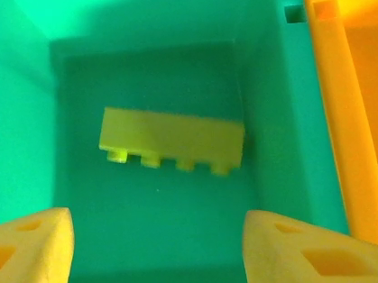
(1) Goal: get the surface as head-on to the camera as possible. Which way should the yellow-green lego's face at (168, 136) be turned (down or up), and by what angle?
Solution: turn it 3 deg down
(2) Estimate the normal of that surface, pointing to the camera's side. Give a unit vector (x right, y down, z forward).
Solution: (0.04, -0.03, -1.00)
